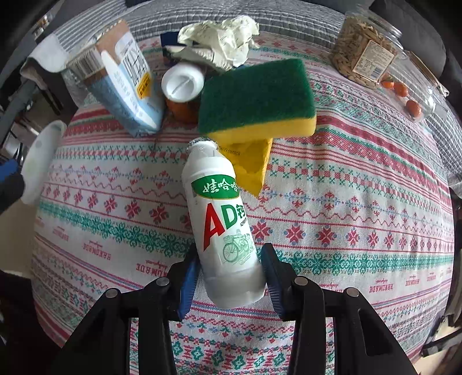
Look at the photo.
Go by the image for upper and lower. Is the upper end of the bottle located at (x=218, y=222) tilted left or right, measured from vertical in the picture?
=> Left.
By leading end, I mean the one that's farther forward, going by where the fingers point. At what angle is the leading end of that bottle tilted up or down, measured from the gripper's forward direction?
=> 59 degrees up.
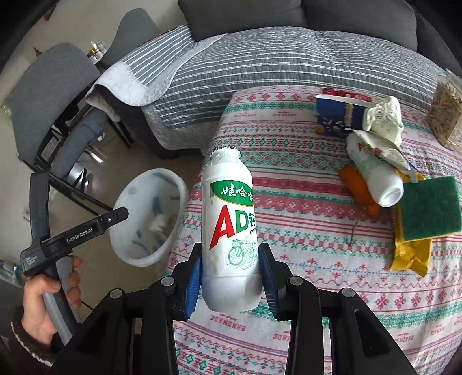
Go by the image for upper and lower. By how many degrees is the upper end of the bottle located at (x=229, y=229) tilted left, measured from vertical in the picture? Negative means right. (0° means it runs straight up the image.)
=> 3
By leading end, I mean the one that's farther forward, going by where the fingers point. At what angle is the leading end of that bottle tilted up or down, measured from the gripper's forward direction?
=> 55 degrees up.
